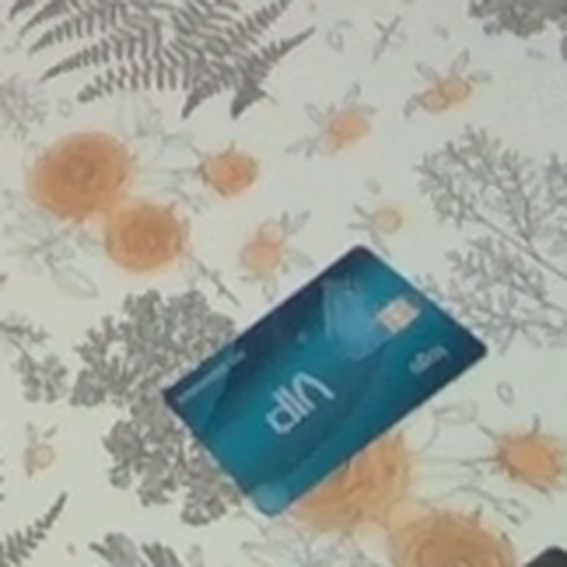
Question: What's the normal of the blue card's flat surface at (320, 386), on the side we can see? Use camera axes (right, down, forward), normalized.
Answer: [-0.28, -0.54, -0.79]

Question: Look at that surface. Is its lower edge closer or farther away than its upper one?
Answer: Closer.

